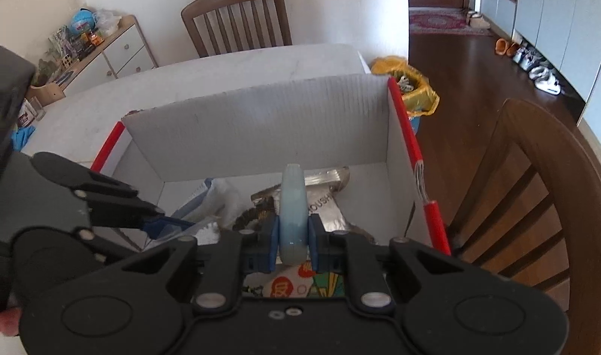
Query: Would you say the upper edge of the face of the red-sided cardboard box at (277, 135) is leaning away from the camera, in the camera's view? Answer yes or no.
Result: no
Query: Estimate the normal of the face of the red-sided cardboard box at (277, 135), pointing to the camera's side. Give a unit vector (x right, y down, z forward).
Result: (-0.05, 0.75, -0.66)
